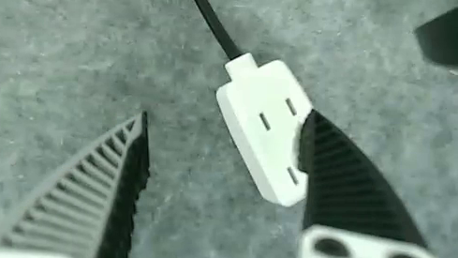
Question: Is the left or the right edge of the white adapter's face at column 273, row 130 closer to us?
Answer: left

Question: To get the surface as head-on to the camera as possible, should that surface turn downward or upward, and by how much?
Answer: turn it down by 1 degree

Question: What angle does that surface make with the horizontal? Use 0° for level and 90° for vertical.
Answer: 5 degrees

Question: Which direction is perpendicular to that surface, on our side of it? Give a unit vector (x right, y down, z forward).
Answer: x=0.25, y=-0.01, z=-0.97

